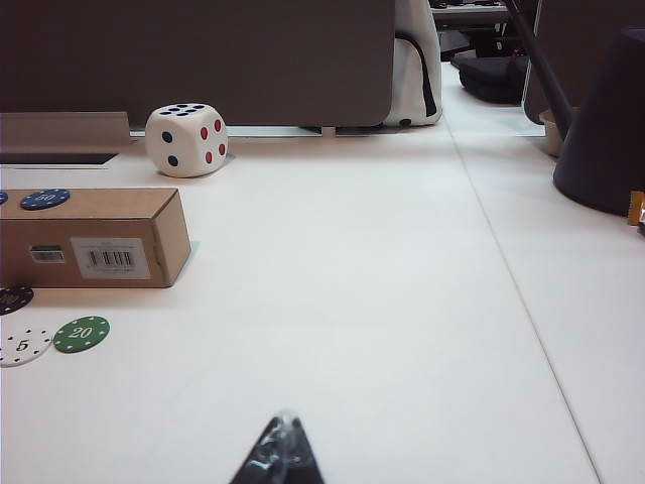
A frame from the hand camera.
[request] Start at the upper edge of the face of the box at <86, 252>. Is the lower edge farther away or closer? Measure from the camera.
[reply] farther away
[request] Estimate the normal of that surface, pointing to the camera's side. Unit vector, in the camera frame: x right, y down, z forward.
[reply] x=-0.06, y=0.46, z=-0.89
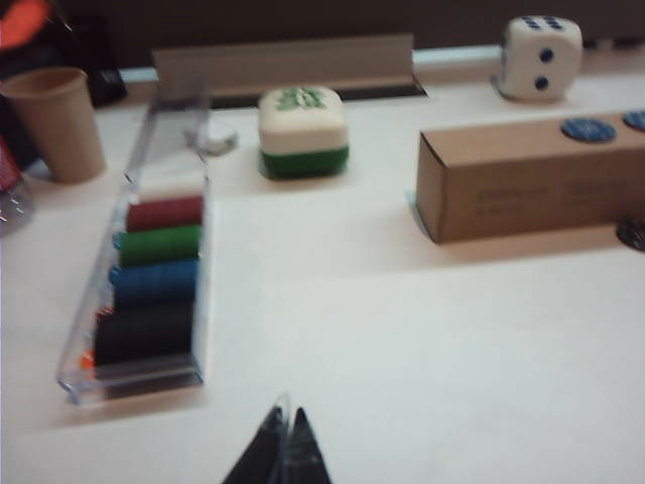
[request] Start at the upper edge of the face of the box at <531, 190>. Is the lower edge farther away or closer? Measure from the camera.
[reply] farther away
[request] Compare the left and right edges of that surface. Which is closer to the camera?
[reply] the left edge
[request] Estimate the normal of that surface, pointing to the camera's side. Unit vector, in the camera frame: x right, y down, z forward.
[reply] x=0.10, y=0.55, z=-0.83
